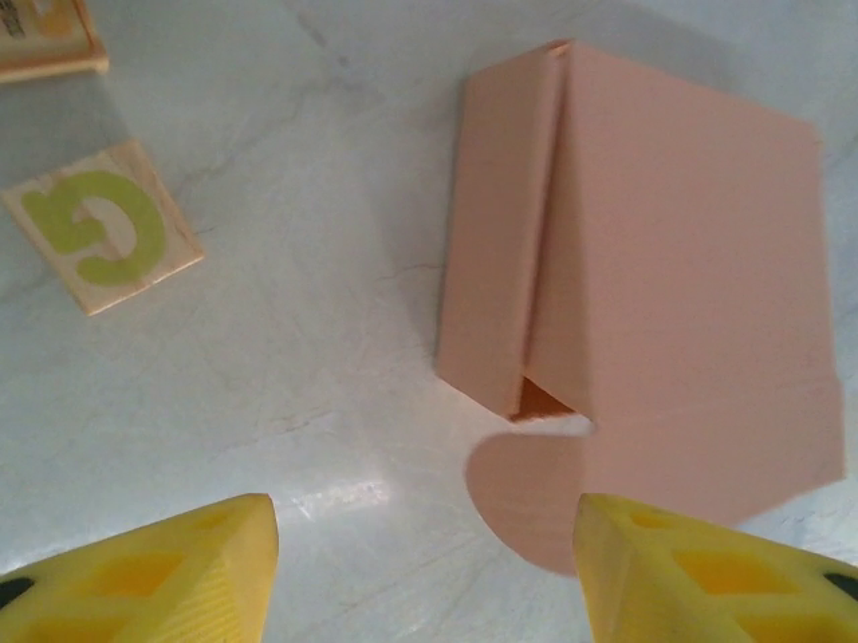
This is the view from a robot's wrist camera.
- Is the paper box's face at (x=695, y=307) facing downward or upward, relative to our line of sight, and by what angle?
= 6 degrees up
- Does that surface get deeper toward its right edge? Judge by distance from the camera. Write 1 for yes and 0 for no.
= 1
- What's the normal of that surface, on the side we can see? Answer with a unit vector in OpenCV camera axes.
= (0.52, -0.04, -0.85)
